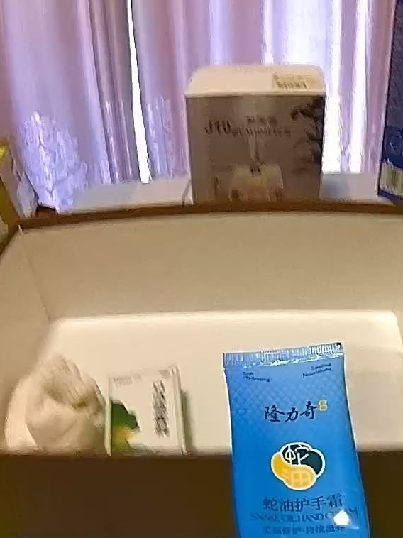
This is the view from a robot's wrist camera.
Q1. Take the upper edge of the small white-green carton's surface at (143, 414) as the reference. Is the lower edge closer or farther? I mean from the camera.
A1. closer

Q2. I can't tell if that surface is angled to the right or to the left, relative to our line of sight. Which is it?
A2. to the left

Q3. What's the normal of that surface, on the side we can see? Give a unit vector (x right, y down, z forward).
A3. [-0.09, -0.83, -0.56]

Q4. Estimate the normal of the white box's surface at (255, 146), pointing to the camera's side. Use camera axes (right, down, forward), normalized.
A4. [-0.10, 0.56, -0.83]

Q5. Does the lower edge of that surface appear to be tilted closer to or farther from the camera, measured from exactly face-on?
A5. farther from the camera

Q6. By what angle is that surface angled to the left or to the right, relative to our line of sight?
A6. 2° to the left

